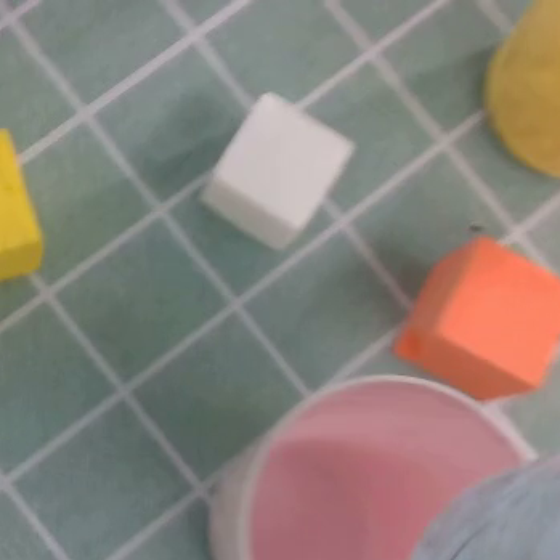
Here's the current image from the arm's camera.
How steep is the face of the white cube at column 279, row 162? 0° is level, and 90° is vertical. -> 8 degrees.
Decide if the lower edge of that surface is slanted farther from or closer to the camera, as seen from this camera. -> Closer to the camera.
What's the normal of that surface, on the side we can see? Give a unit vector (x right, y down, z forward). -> x=0.18, y=-0.18, z=-0.97
